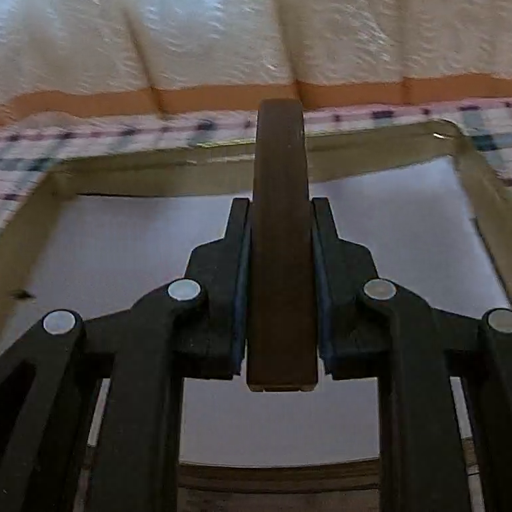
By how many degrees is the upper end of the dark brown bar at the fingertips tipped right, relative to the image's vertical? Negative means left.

-1

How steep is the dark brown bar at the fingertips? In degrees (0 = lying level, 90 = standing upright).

9°.

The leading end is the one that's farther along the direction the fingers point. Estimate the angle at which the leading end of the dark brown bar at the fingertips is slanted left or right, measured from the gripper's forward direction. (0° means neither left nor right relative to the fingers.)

0°.

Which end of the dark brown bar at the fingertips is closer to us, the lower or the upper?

The lower end.

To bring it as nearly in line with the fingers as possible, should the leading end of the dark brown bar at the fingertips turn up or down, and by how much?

Turn it 23° down.

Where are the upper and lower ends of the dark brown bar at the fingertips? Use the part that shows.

[281, 99] and [285, 391]

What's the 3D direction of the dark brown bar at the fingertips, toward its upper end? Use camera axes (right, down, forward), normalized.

[0.03, -0.85, 0.52]

